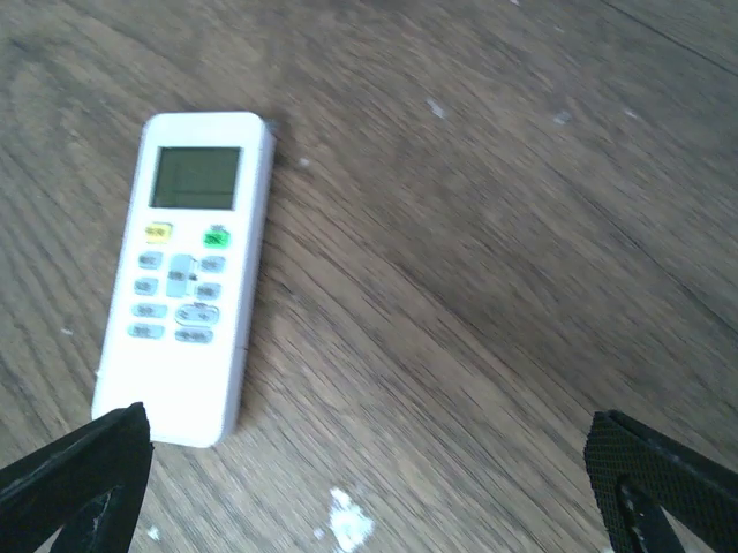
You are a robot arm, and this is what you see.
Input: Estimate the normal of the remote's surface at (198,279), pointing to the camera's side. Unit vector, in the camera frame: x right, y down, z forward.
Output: x=-0.16, y=-0.19, z=-0.97
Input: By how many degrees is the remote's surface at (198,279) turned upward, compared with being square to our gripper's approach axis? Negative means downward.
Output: 36
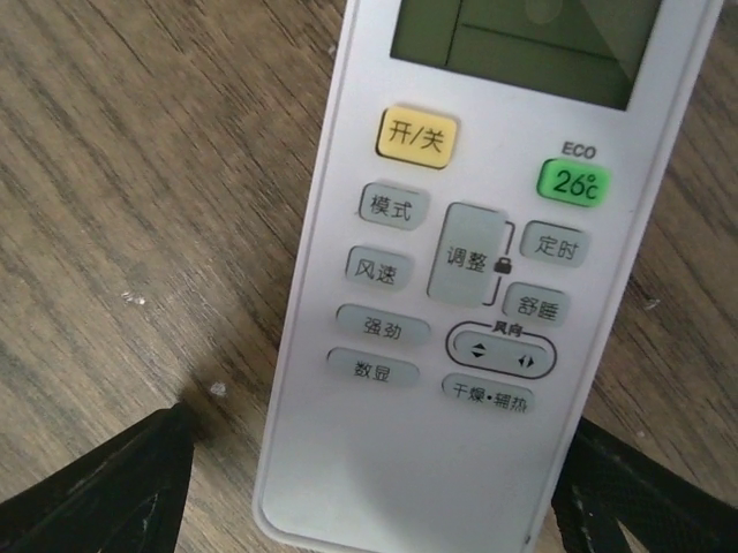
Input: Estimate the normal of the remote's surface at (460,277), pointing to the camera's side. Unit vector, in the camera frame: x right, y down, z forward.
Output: x=-0.02, y=0.19, z=-0.98
